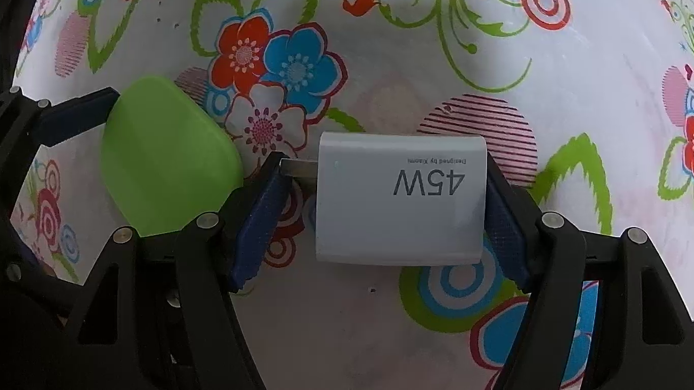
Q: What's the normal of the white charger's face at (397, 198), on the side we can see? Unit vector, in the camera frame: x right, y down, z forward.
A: [-0.16, 0.13, -0.98]
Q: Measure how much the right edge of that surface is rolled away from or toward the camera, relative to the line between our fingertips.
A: 3° toward
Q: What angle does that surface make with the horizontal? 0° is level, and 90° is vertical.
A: 3°
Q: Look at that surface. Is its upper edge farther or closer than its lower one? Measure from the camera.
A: closer
